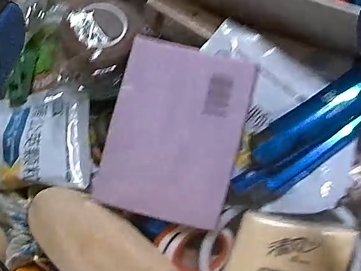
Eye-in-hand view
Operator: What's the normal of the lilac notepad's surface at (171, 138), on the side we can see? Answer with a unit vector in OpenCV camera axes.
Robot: (-0.09, 0.11, -0.99)
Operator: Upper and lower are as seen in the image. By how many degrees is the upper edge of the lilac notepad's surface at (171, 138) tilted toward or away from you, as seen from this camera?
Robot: toward me by 7 degrees
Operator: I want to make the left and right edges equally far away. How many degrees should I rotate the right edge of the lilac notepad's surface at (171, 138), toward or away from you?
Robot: turn it away from me by 7 degrees
